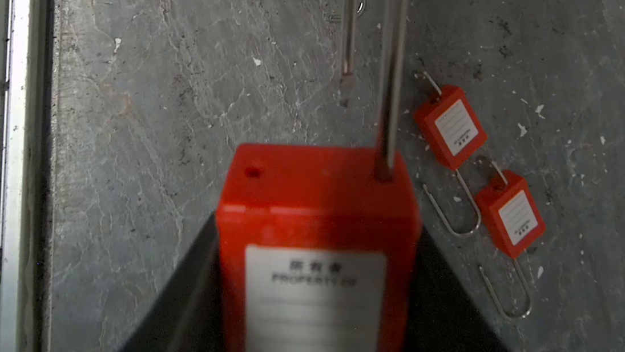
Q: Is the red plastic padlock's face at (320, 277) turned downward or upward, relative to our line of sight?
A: Down.
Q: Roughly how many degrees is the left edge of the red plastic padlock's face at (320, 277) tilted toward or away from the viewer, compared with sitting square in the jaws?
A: 1° away.
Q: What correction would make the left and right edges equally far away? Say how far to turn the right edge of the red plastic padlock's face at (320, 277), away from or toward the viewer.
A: 0°.
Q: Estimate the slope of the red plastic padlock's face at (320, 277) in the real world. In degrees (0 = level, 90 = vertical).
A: 23°.
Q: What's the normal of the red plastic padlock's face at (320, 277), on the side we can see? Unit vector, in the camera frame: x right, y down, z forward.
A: x=-0.01, y=0.58, z=-0.81
